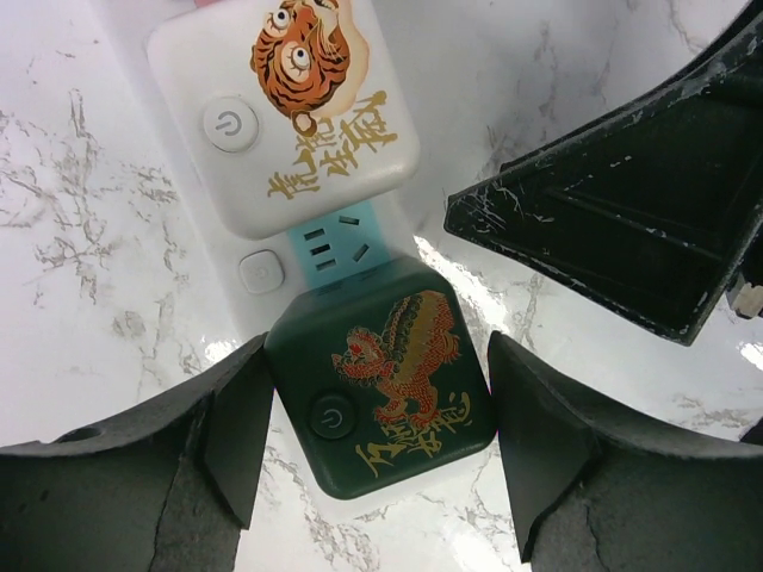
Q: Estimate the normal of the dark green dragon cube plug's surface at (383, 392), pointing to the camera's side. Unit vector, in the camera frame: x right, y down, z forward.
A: x=0.05, y=0.06, z=-1.00
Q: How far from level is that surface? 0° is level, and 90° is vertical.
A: 7°.
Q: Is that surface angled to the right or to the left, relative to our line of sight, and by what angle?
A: 3° to the right.
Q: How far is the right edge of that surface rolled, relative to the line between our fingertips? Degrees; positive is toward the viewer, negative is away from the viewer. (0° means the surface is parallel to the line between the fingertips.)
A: -4
